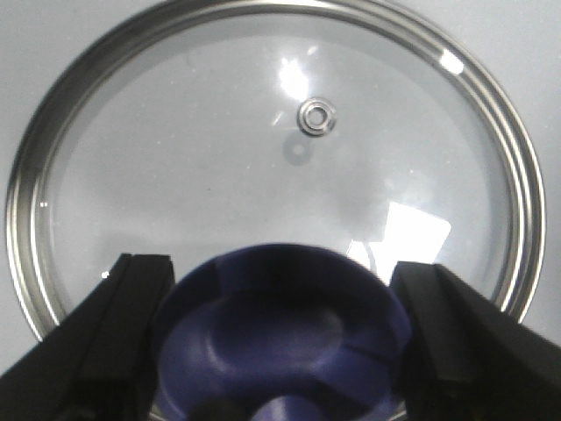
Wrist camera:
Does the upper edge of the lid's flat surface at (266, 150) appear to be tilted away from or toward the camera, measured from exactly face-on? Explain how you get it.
Normal (right, down, forward): x=0.01, y=0.35, z=-0.93
Result: toward
